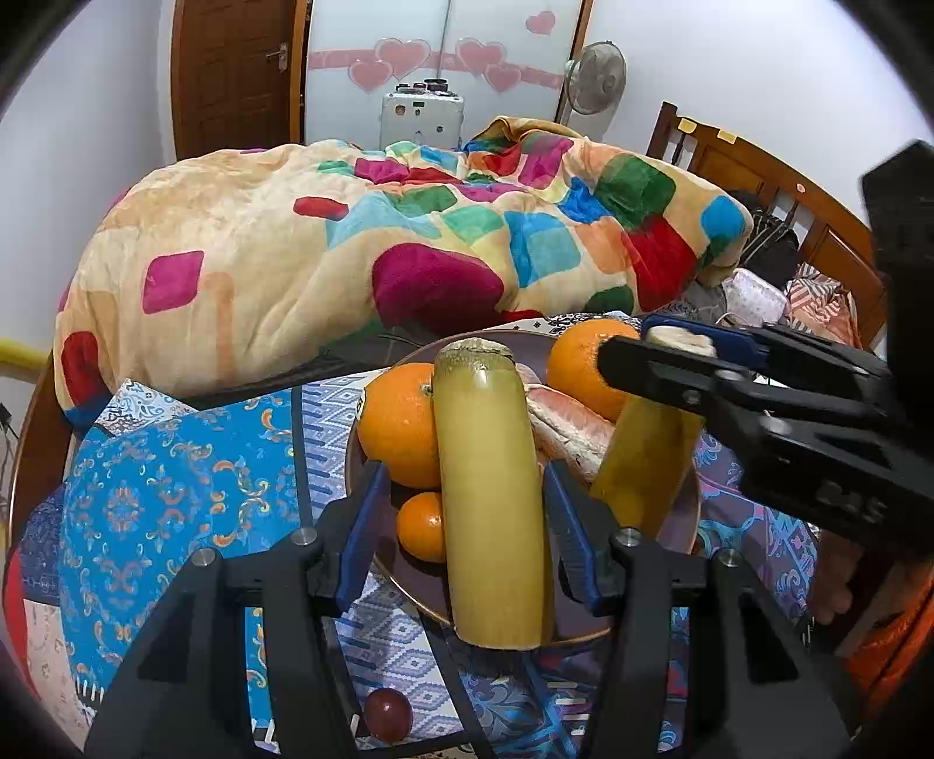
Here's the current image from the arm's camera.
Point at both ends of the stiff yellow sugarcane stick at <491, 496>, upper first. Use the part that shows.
<471, 338> and <510, 651>
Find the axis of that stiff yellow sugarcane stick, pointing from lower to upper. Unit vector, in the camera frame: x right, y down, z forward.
(-0.10, -0.90, 0.43)
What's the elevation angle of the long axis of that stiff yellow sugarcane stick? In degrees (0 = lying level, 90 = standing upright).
17°.
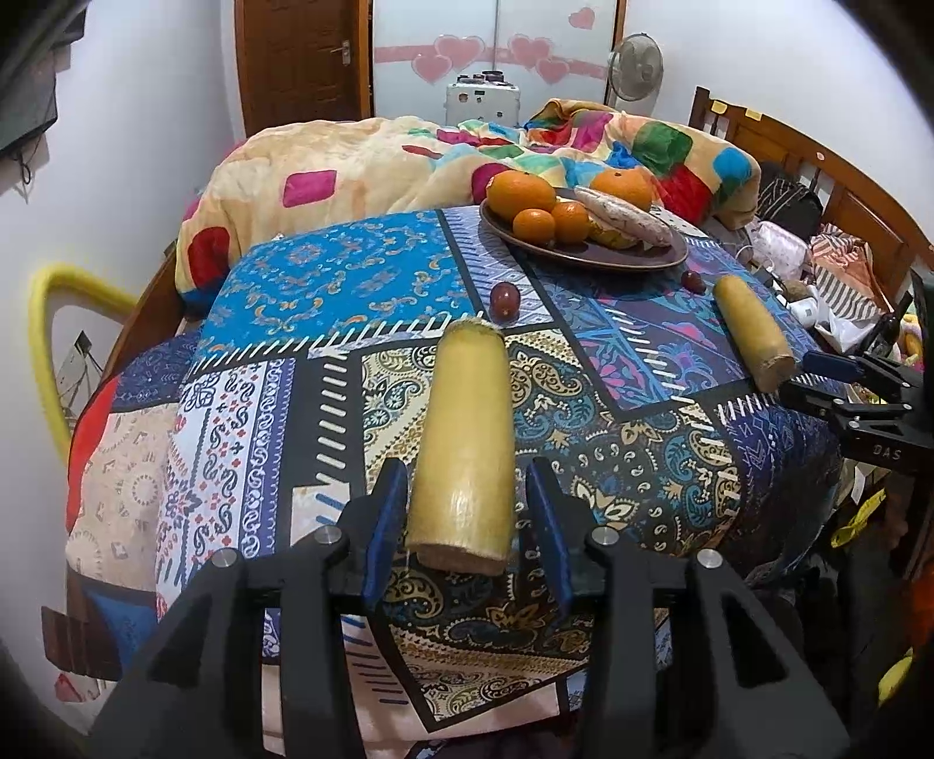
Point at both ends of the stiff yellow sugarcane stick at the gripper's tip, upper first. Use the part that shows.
<476, 319> and <457, 573>
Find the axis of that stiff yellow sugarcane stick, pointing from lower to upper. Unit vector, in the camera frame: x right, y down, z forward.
(0.06, -0.75, 0.66)
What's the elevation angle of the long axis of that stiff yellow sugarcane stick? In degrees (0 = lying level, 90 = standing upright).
2°.
